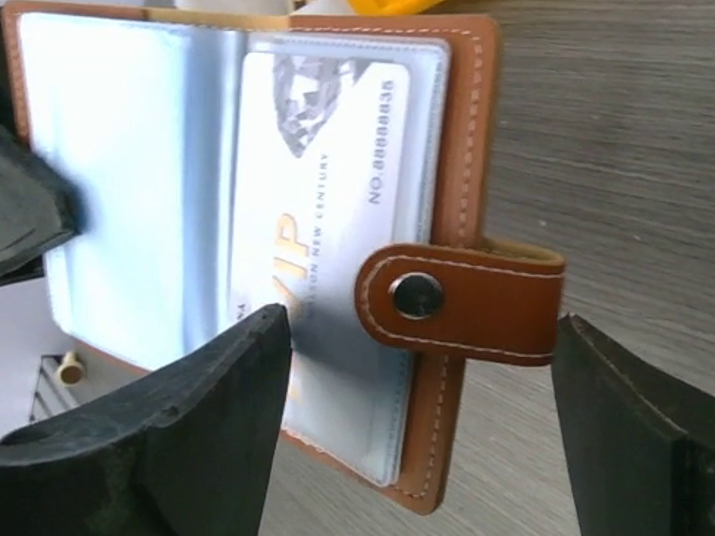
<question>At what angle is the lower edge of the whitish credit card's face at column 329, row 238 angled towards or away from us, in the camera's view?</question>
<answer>Away by 8°</answer>
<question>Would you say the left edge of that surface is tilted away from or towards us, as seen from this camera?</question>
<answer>Away</answer>
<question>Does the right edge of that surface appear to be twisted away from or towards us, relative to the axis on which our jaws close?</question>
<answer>Towards</answer>
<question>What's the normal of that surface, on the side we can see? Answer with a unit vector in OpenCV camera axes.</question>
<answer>(-0.62, 0.14, -0.77)</answer>
